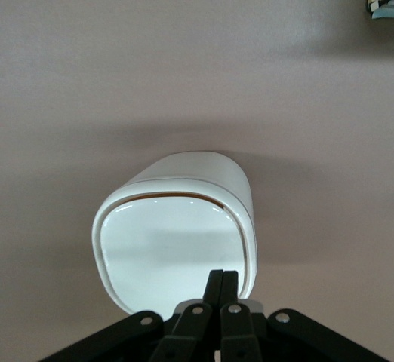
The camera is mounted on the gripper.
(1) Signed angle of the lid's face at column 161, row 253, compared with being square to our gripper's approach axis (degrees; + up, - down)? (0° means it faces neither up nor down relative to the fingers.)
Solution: -14
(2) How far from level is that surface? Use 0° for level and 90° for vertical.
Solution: 4 degrees
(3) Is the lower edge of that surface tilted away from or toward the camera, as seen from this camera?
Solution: away from the camera
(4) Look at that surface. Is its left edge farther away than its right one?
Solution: yes
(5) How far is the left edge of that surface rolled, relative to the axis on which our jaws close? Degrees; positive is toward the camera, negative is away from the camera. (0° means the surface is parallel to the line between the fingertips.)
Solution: -4
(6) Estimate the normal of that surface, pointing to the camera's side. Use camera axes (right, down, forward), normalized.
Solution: [-0.23, 0.36, -0.90]
